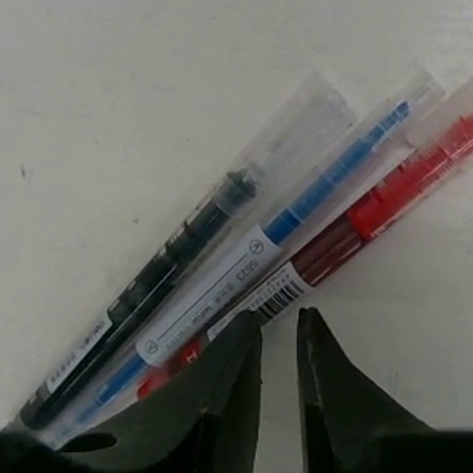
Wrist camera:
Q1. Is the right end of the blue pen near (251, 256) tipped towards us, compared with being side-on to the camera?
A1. yes

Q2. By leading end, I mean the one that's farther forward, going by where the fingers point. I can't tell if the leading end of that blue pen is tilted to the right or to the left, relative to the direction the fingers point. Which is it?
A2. to the right

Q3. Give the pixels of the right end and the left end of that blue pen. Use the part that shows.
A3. (434, 82) and (57, 439)

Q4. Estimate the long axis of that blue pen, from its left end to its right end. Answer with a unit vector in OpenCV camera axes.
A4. (0.68, -0.66, -0.30)

